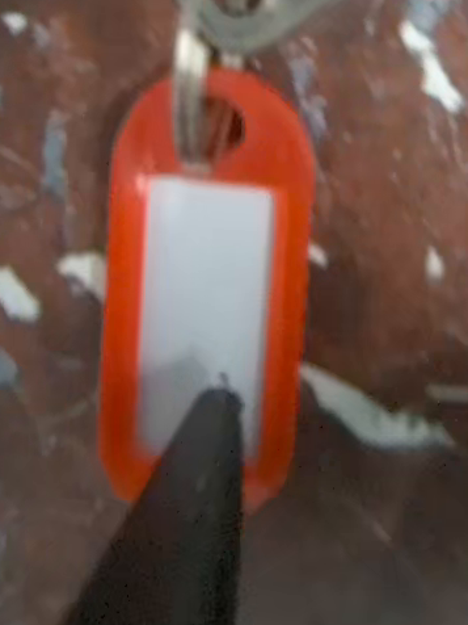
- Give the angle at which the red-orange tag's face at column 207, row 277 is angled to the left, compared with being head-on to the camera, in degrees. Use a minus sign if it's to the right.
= 10
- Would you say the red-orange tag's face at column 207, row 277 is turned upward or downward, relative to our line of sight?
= Down
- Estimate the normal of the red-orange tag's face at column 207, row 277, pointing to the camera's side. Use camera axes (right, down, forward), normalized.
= x=-0.13, y=0.44, z=-0.89
